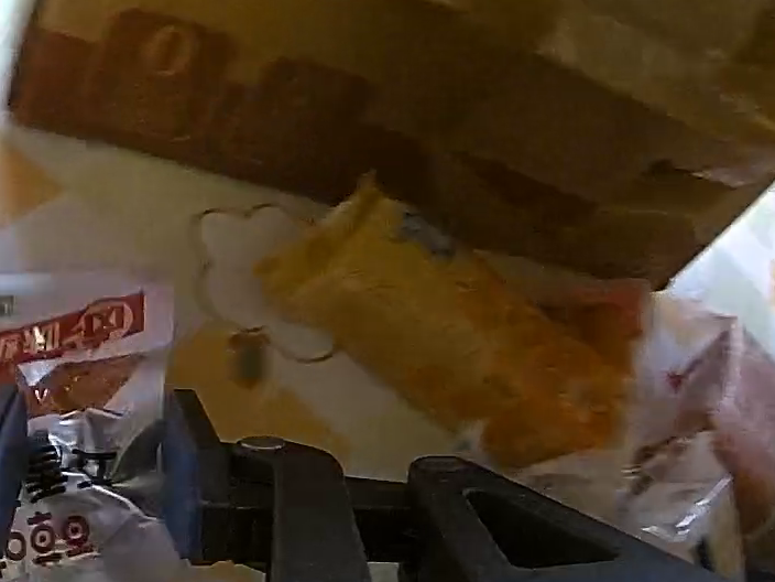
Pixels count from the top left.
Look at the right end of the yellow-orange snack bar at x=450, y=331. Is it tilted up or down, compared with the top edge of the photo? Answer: Down
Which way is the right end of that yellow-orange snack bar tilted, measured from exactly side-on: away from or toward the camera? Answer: Away
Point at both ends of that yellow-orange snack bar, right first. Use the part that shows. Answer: x=606, y=449 and x=289, y=216
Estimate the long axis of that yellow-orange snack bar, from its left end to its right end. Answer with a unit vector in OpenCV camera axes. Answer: x=0.81, y=0.57, z=0.10
